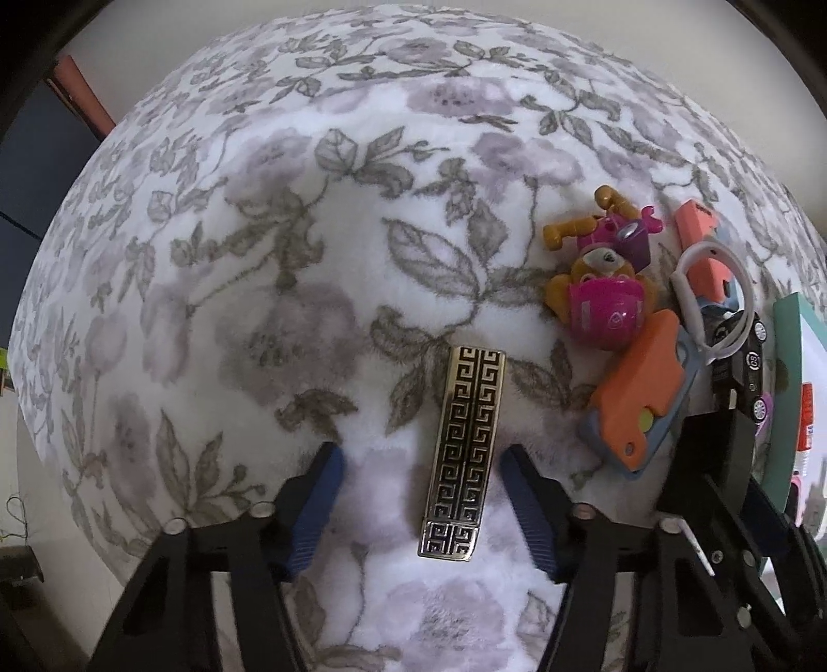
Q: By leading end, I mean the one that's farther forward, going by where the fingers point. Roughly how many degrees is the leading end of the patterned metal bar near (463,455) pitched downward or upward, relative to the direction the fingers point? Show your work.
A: Ends: upper (477,348); lower (445,560)
Axis, lower to upper (right, down, forward): (0.14, -0.96, 0.23)
Fingers: (0.01, -0.18, 0.98)
Result: Up by 66°
